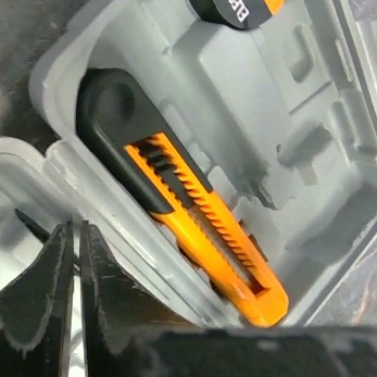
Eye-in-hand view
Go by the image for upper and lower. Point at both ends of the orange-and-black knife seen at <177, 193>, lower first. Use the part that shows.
<278, 321> and <84, 76>
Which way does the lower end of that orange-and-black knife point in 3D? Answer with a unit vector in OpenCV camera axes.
x=0.44, y=0.59, z=0.68
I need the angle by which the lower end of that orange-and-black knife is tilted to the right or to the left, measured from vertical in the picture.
To the right by 38°
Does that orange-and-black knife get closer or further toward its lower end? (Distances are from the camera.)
Further
